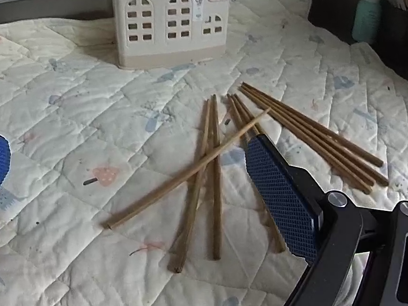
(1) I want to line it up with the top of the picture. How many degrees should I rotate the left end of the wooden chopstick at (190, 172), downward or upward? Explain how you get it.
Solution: Ends: left (106, 226); right (268, 109)
Result: turn it 36° upward
